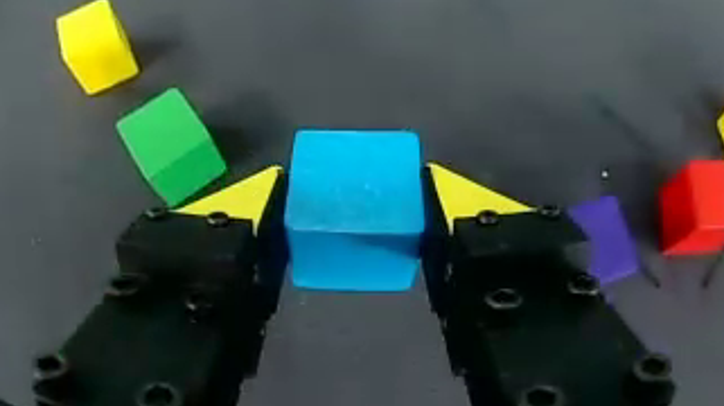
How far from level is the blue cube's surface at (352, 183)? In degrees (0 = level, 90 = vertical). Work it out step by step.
Normal (right, down, forward): x=0.01, y=-0.59, z=-0.81
Up: x=-0.01, y=-0.35, z=-0.94
Result: 16 deg
